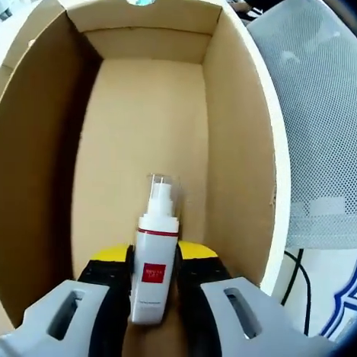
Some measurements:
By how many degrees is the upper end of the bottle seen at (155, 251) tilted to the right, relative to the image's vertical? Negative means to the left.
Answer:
7
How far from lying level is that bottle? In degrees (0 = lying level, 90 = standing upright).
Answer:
11 degrees
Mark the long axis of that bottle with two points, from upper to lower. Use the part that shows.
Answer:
(164, 175) and (146, 325)
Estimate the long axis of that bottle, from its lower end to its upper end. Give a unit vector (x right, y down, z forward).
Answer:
x=0.06, y=-0.95, z=0.30
